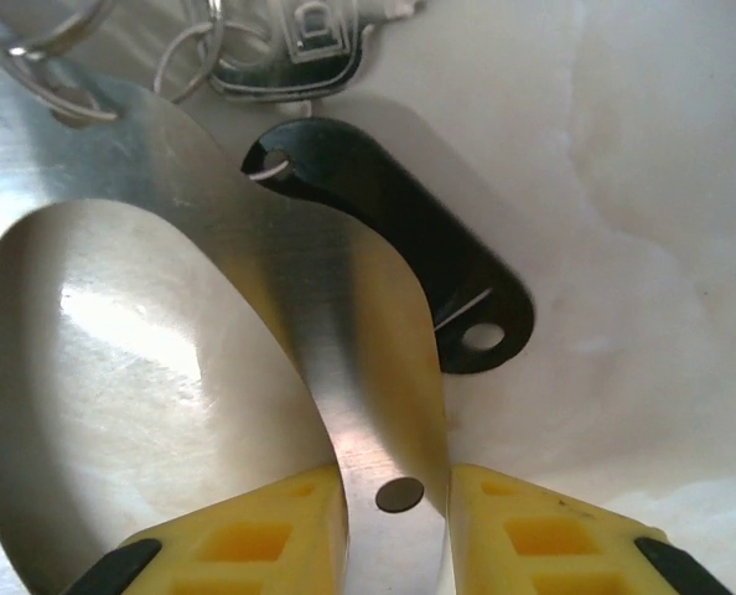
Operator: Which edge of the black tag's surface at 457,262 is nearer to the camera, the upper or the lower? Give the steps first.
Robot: Normal (right, down, forward): x=0.13, y=0.44, z=-0.89
Result: Upper
